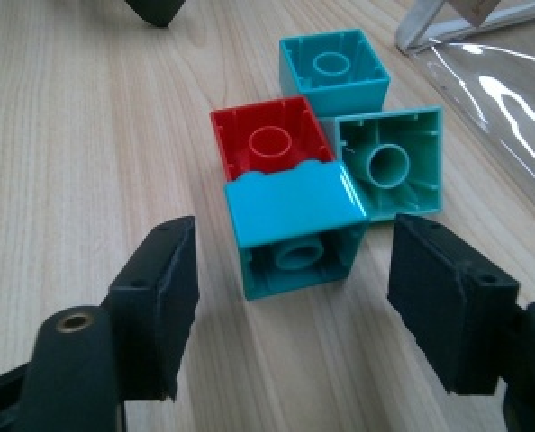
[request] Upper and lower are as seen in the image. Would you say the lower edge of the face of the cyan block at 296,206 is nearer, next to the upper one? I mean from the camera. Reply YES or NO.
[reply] YES
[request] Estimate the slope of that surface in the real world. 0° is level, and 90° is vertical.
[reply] 1°
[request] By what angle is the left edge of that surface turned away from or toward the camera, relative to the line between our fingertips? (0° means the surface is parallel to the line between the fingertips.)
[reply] Away from the camera by 3°
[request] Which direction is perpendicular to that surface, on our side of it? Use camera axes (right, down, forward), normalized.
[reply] [-0.03, -0.56, -0.83]
